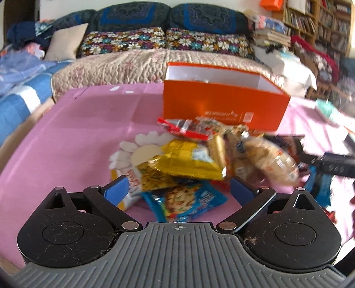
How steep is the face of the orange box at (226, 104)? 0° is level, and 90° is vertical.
89°

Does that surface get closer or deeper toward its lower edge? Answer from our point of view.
deeper

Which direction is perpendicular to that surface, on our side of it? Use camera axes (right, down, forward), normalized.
x=0.00, y=0.66, z=-0.76

